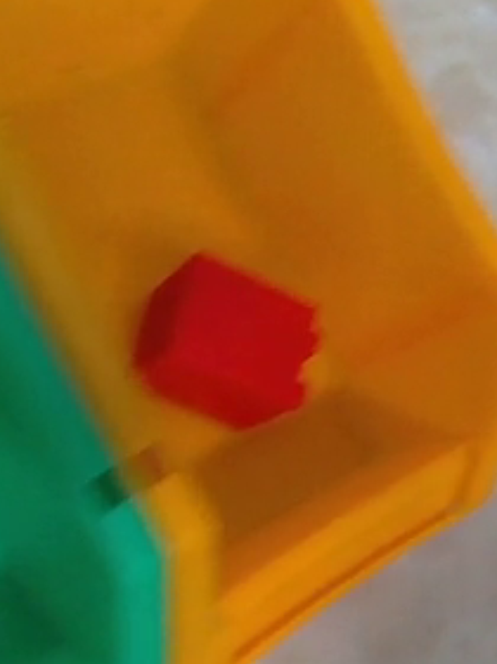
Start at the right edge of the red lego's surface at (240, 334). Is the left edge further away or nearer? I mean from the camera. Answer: Nearer.
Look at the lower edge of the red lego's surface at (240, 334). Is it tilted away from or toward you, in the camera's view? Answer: Toward me.
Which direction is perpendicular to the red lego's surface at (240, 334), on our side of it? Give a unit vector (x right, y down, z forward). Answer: (0.42, -0.25, -0.87)
